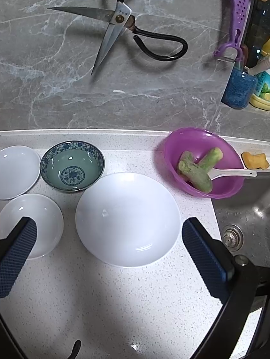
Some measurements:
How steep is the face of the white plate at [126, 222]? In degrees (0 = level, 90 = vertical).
0 degrees
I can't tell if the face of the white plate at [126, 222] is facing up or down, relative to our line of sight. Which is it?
Up
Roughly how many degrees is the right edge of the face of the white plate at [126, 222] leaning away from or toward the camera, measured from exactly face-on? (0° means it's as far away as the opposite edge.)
7 degrees away
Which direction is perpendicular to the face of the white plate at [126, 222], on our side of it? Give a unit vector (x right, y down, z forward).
x=0.14, y=-0.57, z=-0.81
